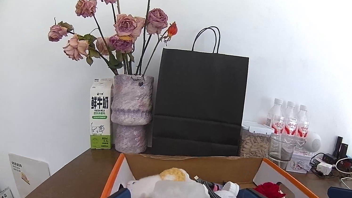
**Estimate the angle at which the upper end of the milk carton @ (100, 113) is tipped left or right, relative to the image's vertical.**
1 degree right.

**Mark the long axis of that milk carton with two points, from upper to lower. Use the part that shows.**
(102, 78) and (100, 149)

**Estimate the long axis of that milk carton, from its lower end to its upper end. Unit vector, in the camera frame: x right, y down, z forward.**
(0.10, -1.00, -0.02)

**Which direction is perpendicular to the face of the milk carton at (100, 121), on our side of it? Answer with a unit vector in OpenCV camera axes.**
(0.18, 0.04, -0.98)

